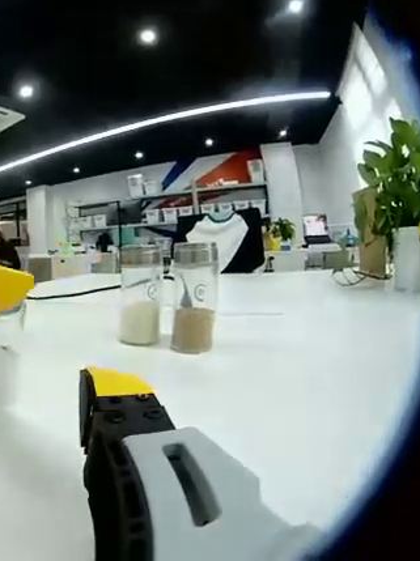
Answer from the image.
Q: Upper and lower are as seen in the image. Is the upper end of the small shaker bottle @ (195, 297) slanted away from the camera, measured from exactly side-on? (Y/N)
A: N
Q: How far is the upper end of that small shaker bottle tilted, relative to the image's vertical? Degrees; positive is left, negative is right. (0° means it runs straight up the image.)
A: -1
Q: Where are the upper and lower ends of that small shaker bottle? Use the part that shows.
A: (193, 242) and (192, 352)
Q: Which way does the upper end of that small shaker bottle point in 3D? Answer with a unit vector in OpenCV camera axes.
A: [-0.03, -0.99, -0.12]
